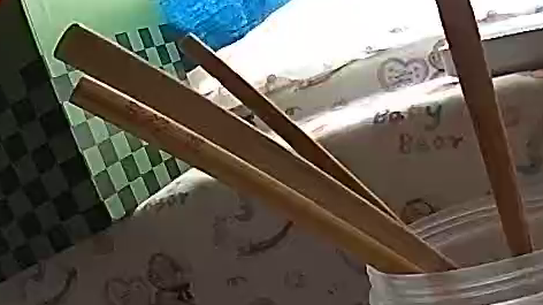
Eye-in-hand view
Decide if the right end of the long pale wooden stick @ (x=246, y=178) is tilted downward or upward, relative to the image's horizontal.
down

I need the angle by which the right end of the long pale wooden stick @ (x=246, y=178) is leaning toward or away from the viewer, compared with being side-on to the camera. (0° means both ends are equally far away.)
12 degrees away

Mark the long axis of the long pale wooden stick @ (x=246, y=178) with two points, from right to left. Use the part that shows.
(x=417, y=278) and (x=74, y=87)

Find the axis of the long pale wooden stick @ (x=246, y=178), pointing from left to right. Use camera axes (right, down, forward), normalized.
(0.83, 0.52, 0.21)

